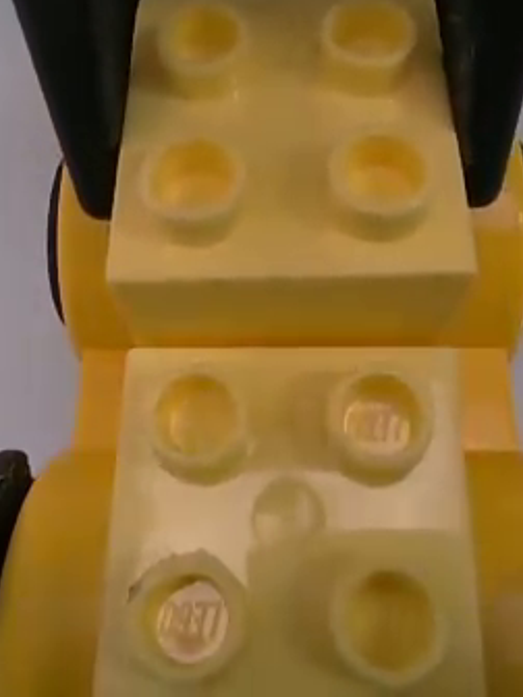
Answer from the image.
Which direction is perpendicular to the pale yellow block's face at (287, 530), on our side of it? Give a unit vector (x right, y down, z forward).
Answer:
[-0.03, -0.31, -0.95]
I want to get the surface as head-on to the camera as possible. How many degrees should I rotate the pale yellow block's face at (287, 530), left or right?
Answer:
0°
